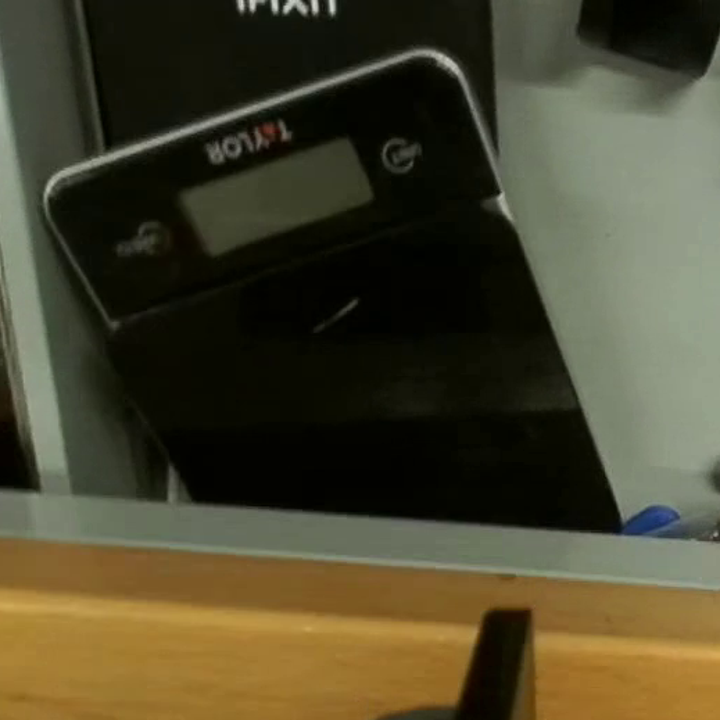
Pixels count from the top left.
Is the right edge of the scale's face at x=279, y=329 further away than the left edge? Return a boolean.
False
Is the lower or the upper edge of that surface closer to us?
Upper
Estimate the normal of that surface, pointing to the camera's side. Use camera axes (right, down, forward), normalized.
(-0.13, 0.28, -0.95)
